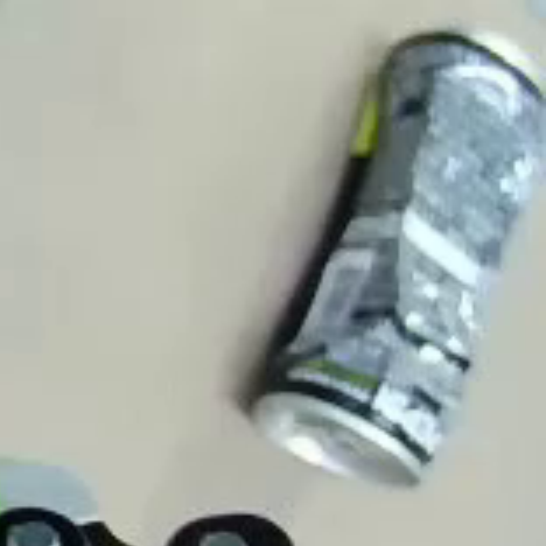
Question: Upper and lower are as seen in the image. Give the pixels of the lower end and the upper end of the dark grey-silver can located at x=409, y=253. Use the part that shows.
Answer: x=318, y=468 and x=480, y=32

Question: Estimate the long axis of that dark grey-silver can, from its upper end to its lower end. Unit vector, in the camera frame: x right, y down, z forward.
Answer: x=-0.39, y=0.86, z=-0.32

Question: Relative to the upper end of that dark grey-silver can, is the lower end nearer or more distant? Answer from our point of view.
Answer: nearer

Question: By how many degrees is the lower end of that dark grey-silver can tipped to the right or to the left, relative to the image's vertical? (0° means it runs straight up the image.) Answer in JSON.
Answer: {"direction": "left", "degrees": 20}

